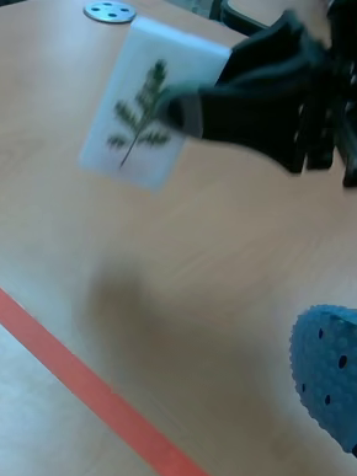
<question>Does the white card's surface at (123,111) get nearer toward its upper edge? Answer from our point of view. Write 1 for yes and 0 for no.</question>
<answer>1</answer>
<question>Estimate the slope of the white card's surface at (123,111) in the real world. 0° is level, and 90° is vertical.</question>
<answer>83 degrees.</answer>
